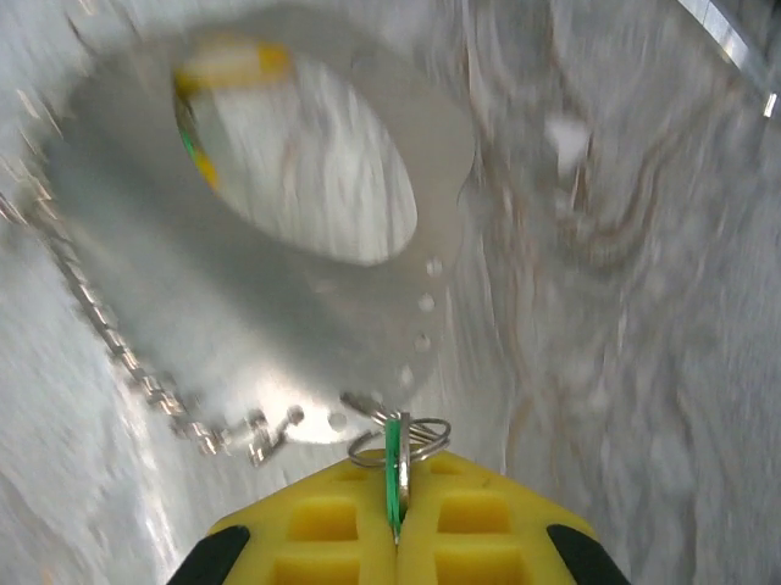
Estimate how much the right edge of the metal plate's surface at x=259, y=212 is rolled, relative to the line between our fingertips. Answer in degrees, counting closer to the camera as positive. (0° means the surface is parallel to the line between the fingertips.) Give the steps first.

Normal (right, down, forward): [0.10, -0.13, -0.99]
Line between the fingertips: [1.00, -0.02, -0.01]
Result: -6

